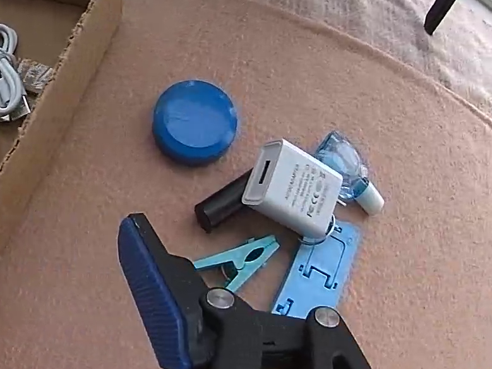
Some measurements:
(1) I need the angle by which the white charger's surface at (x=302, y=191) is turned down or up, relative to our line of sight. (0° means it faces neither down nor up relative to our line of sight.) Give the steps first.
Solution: Normal (right, down, forward): (0.48, 0.00, -0.88)
Result: 1° down.
